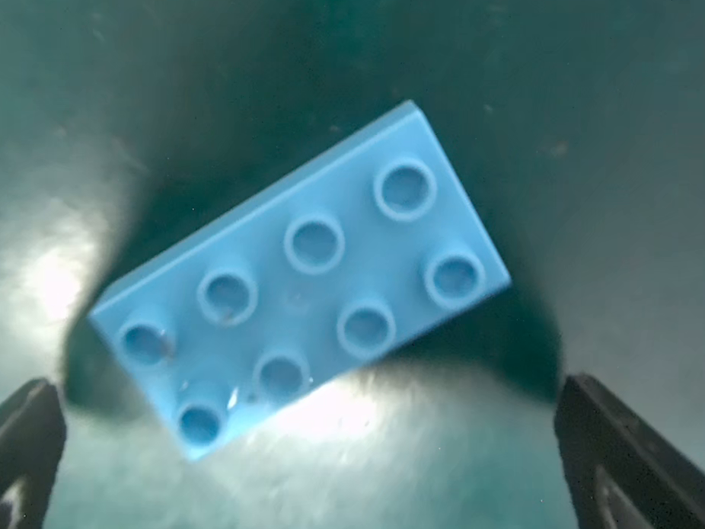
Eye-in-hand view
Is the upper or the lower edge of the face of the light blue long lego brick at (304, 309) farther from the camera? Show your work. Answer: Normal (right, down, forward): [0.08, 0.35, -0.93]
Result: The lower edge.
